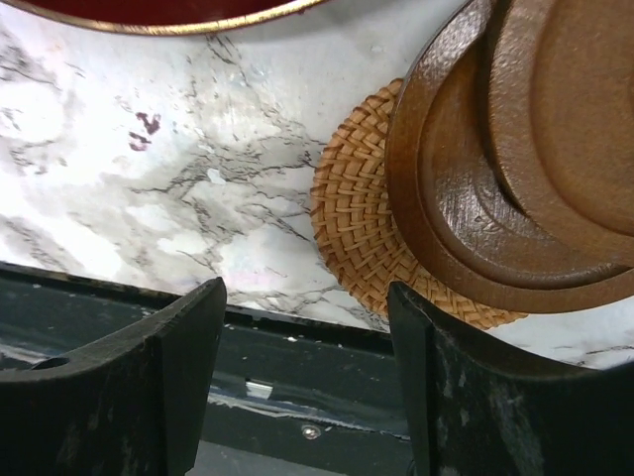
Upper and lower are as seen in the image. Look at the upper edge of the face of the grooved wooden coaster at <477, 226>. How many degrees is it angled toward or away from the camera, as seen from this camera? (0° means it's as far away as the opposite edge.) Toward by 25 deg.
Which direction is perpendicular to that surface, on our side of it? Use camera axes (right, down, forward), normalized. (-0.14, 0.44, -0.89)
